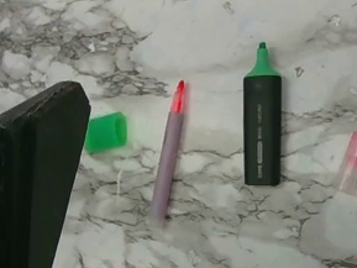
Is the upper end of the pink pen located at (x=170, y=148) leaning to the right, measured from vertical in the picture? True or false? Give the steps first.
Ends: upper (x=183, y=81); lower (x=156, y=220)
Result: True
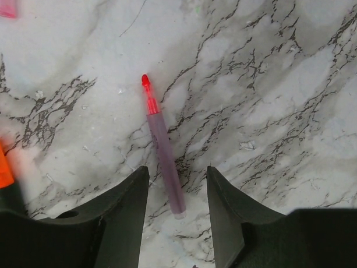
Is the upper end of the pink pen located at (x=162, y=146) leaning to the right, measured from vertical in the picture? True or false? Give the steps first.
Ends: upper (x=144, y=74); lower (x=181, y=218)
Result: False
